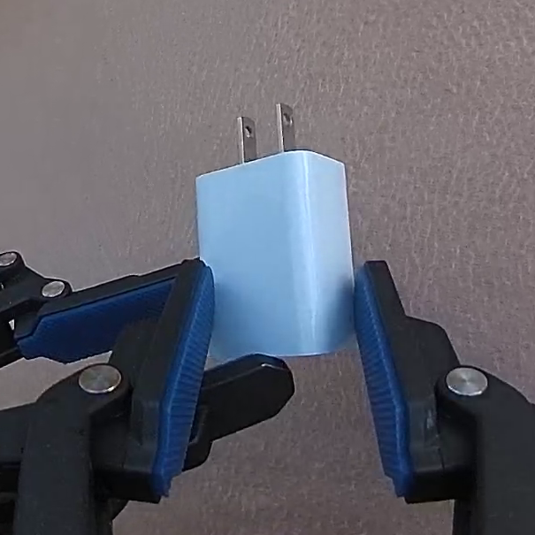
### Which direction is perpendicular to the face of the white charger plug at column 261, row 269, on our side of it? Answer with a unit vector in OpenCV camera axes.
[-0.57, 0.03, -0.82]

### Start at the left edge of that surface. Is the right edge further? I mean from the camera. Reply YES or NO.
NO

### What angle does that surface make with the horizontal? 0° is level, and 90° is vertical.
7 degrees

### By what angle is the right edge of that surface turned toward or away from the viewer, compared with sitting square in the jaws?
toward by 33 degrees

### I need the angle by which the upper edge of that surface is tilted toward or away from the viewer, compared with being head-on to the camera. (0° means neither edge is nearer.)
toward by 2 degrees

